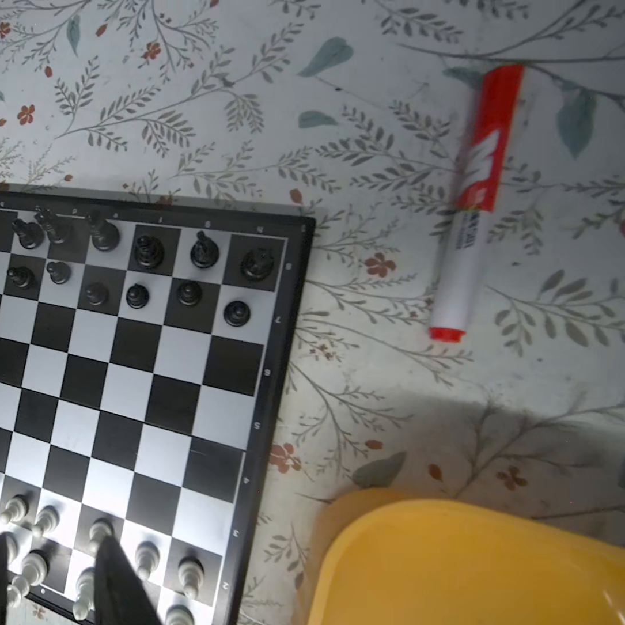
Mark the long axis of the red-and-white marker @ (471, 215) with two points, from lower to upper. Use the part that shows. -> (443, 342) and (504, 65)
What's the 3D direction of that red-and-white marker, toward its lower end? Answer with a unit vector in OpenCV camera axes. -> (-0.17, 0.97, -0.15)
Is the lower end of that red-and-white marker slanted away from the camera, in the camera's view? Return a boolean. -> false
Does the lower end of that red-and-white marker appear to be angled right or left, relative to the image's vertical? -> left
